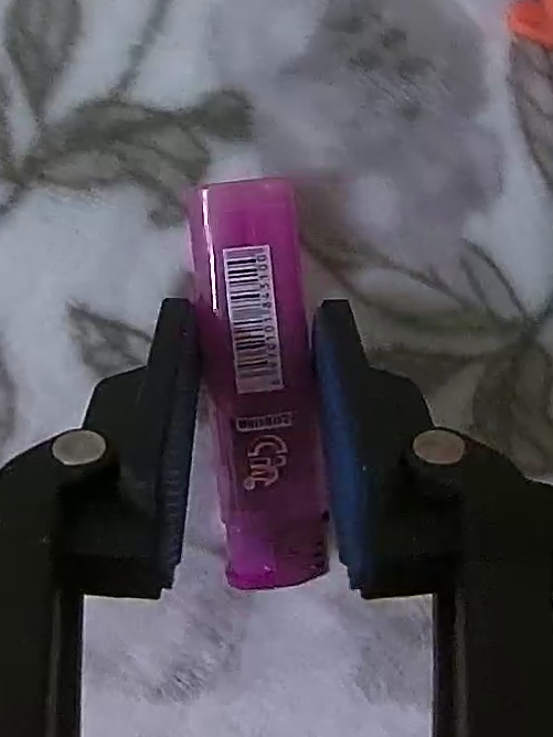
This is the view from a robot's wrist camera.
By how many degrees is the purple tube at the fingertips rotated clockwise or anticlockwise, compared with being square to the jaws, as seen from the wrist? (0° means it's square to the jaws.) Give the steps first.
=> Ends: upper 237,181; lower 282,586
Axis, lower to upper (right, down, forward): [-0.10, -0.97, -0.21]
Fingers: [-0.05, -0.56, 0.83]
Result: Anticlockwise by 7 degrees
